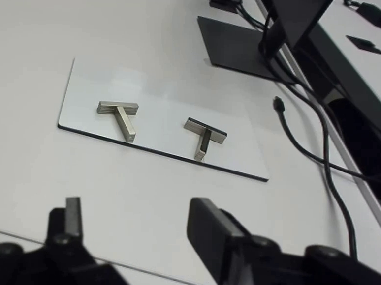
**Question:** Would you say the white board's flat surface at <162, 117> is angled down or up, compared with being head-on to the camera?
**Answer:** up

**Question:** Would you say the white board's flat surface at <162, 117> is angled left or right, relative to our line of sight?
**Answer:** right

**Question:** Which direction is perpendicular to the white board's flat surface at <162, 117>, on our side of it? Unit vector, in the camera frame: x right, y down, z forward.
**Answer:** [0.41, -0.73, -0.55]

